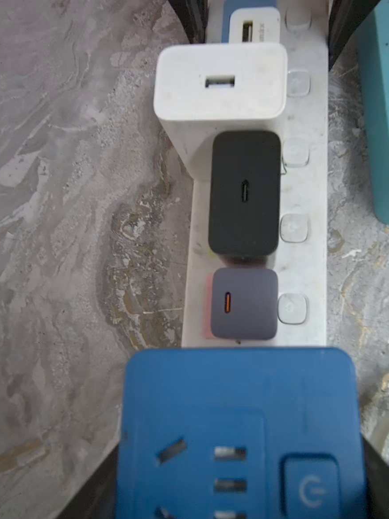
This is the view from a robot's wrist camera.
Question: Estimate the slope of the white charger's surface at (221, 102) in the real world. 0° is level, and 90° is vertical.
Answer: 2°

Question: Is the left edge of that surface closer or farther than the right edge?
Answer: Farther

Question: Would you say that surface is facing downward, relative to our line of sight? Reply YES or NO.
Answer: NO

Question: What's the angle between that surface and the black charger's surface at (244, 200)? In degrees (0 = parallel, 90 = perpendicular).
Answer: 1°

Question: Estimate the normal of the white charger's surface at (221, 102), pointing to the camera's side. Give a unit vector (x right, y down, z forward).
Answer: (-0.24, -0.16, -0.96)

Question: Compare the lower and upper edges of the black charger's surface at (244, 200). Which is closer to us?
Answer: Lower

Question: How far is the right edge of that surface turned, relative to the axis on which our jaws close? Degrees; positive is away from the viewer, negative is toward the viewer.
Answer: -5

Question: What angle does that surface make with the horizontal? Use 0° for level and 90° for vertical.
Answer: 1°

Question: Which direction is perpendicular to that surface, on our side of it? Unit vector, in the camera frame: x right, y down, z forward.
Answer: (-0.24, -0.18, -0.95)

